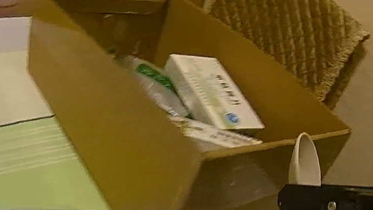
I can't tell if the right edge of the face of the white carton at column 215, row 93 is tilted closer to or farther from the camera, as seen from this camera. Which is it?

Farther from the camera

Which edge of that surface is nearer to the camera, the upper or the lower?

The lower edge

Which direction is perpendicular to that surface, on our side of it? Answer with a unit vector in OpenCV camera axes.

(0.40, -0.70, -0.59)

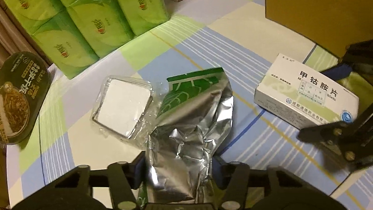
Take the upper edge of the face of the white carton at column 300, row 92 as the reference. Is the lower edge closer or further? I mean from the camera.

Closer

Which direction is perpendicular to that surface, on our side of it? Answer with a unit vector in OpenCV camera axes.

(-0.21, -0.54, -0.82)

